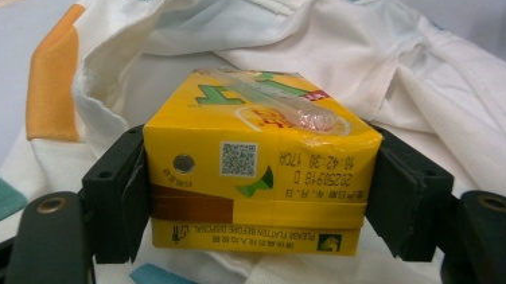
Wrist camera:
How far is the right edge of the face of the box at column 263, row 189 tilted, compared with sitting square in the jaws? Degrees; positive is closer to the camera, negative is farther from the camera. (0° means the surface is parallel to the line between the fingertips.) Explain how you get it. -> Normal (right, down, forward): (0.02, 0.33, -0.94)
Line between the fingertips: (1.00, 0.00, 0.10)
Result: 4
